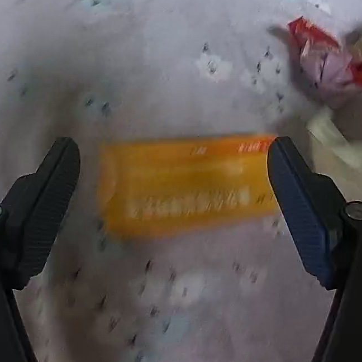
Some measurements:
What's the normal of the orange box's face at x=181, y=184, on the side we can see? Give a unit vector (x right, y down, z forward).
(0.17, -0.14, -0.98)
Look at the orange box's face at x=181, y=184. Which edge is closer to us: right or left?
left
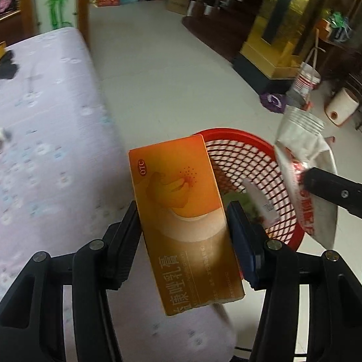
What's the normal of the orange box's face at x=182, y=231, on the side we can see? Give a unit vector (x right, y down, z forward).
(0.07, -0.22, -0.97)
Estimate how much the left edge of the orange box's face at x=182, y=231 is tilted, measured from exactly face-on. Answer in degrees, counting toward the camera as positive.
4
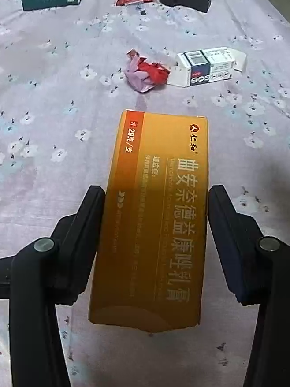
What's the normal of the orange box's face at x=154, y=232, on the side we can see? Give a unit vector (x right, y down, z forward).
(0.03, -0.37, -0.93)
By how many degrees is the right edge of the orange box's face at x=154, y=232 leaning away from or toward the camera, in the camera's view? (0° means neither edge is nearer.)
away by 4 degrees
